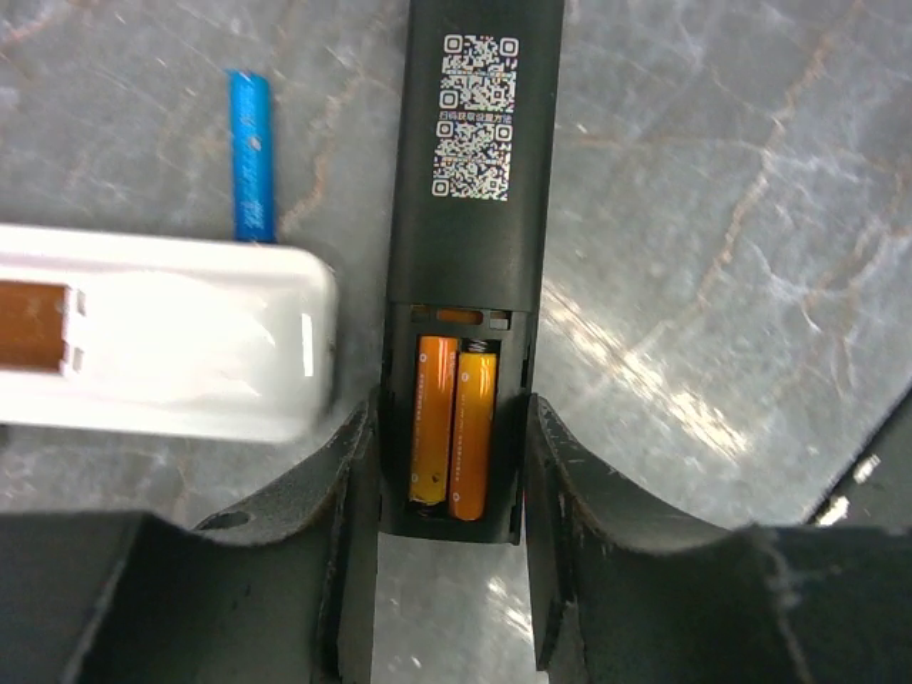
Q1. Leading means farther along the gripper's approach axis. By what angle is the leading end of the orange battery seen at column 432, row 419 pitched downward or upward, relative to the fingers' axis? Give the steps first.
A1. Ends: upper column 438, row 337; lower column 426, row 503
Axis, lower to upper (right, down, forward): x=0.08, y=-1.00, z=-0.02
Fingers: x=0.00, y=-0.76, z=0.65
Result: 41° up

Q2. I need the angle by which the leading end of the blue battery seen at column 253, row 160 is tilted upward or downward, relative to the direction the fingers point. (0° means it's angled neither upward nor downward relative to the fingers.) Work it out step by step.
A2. Ends: upper column 251, row 72; lower column 255, row 241
Axis, lower to upper (right, down, forward): x=-0.02, y=-1.00, z=-0.01
Fingers: x=0.00, y=-0.76, z=0.65
Result: 41° up

